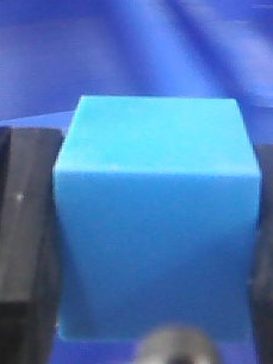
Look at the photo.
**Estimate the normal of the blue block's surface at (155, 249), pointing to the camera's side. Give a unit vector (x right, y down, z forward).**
(-0.03, 0.58, -0.82)

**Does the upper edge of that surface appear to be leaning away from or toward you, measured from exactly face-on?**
Toward.

